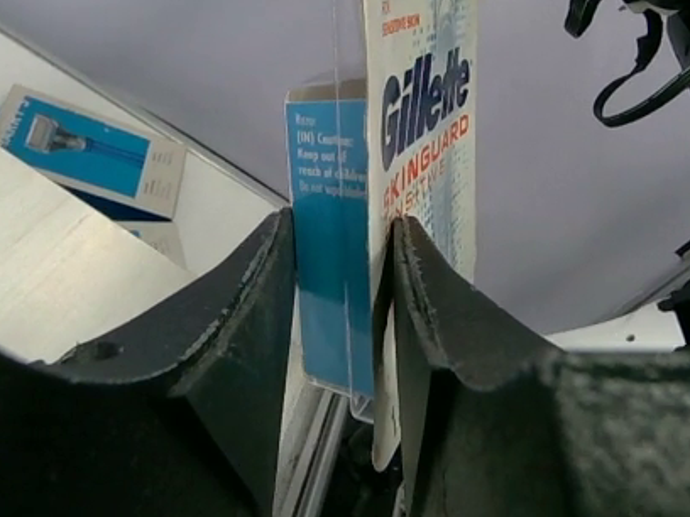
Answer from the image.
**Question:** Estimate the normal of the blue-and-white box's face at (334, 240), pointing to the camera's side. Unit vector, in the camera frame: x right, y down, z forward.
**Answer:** x=-0.55, y=0.26, z=-0.80

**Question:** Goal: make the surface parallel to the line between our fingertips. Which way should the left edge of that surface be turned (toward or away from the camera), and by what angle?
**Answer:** turn it 30° toward the camera

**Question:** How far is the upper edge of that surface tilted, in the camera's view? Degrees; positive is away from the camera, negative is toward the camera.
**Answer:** -17

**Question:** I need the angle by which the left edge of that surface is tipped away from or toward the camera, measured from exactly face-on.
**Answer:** 35° away from the camera

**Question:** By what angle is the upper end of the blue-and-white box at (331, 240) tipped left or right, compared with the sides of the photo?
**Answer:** 4° left

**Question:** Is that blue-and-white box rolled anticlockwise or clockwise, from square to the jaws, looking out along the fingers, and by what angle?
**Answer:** 5° anticlockwise

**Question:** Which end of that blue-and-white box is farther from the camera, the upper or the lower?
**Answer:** the lower end

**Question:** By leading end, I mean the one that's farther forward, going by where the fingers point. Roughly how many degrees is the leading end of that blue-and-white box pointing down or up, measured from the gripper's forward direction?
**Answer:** 46° up

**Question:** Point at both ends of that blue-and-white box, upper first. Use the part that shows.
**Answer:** (321, 83) and (342, 407)

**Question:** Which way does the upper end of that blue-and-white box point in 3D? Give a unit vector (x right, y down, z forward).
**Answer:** x=-0.06, y=-0.96, z=-0.27

